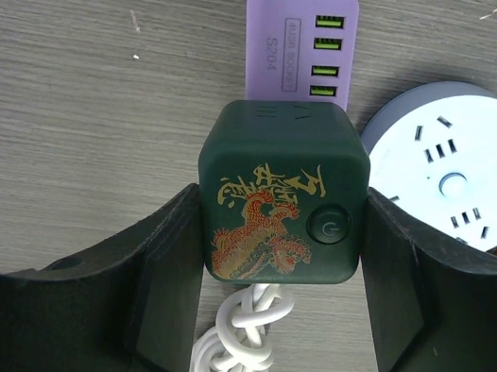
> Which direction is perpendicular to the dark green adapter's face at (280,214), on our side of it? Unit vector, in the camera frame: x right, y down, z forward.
(-0.08, 0.41, -0.91)
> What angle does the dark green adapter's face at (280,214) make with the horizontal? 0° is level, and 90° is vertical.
7°
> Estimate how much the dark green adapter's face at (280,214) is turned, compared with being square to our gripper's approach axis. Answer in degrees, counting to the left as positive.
-1
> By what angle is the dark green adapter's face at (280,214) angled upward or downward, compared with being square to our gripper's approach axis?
32° up
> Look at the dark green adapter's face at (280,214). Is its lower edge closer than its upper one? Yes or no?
no
